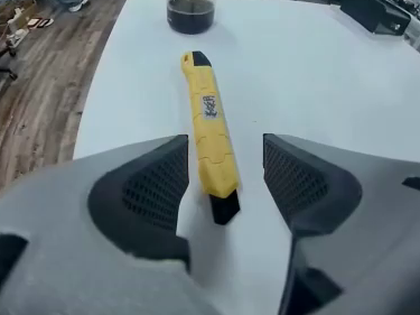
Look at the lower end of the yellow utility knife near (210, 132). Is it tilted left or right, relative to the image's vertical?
Right.
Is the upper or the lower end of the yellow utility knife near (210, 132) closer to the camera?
Lower.
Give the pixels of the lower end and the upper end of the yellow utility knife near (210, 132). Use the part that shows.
(230, 223) and (197, 50)
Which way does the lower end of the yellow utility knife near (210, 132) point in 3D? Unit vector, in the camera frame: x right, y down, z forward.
[0.18, 0.96, -0.21]
